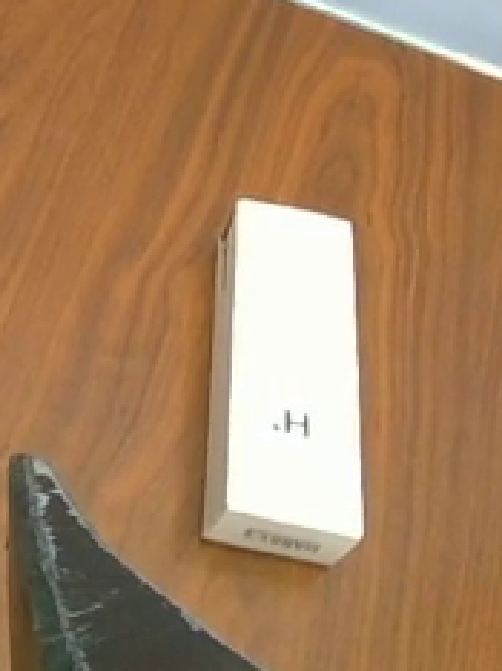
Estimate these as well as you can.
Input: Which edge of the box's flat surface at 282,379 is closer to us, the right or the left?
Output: Left.
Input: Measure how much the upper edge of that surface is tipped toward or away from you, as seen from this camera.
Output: 34° away.
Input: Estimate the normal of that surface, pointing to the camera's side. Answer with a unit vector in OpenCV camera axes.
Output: [0.30, -0.56, -0.77]
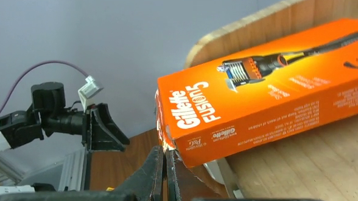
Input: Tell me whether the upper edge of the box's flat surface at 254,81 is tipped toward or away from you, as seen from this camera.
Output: Away.
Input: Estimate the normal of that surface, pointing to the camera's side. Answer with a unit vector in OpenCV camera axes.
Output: [-0.22, -0.84, -0.50]
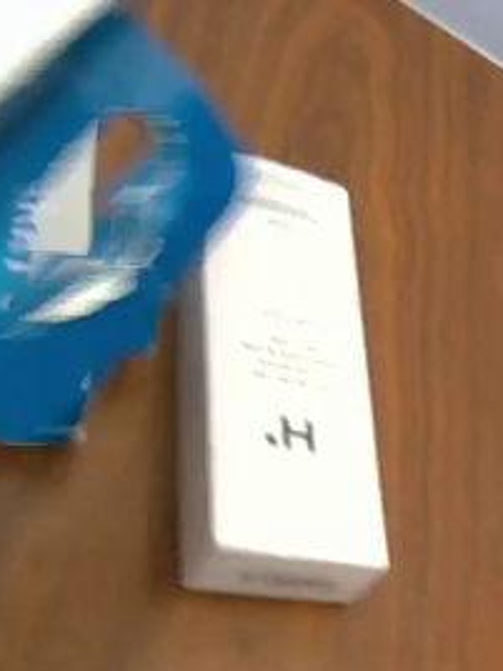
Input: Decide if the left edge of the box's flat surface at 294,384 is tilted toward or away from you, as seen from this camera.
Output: Toward.
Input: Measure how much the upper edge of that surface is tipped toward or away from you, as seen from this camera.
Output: 36° away.
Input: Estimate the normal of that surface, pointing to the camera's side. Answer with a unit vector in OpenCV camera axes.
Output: [0.31, -0.59, -0.74]
